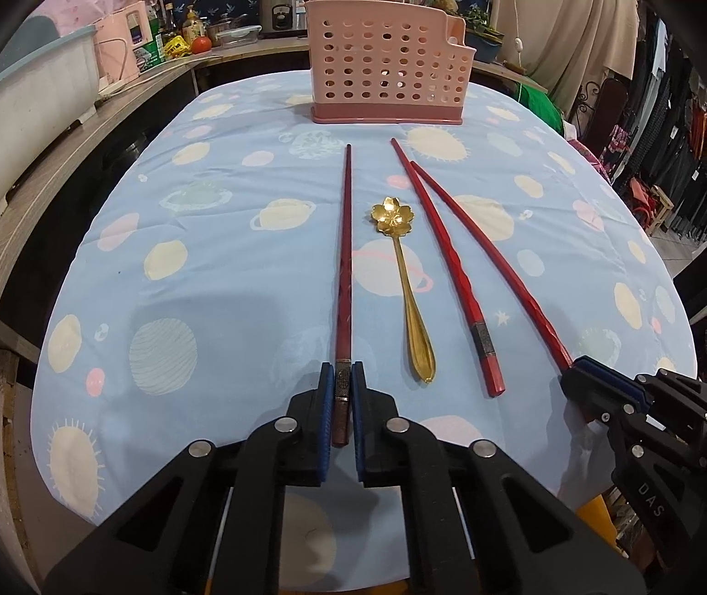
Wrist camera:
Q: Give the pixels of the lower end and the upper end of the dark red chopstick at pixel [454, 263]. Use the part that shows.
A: [497, 395] and [392, 138]
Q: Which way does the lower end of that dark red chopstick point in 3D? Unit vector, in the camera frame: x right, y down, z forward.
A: (0.13, 0.85, -0.52)
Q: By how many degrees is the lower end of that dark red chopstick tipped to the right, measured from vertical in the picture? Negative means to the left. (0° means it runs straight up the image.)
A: 22
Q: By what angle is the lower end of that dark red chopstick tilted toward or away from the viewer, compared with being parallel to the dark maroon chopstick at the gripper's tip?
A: 4° away
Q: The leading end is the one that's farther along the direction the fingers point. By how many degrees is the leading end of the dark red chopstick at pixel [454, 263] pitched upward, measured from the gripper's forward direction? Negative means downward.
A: 43
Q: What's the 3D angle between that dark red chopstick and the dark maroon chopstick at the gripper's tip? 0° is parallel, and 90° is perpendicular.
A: 8°
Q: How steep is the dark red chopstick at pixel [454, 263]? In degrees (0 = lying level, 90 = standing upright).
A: 1°
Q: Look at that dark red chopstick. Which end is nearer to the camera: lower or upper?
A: Lower
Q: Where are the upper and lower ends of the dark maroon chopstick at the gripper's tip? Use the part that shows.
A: [347, 144] and [340, 447]
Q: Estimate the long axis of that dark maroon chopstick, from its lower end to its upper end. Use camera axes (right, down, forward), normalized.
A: (0.00, -0.84, 0.54)
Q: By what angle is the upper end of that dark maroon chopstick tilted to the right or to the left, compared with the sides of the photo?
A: 1° right
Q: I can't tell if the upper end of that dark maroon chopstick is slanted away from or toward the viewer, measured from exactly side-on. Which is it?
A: Away
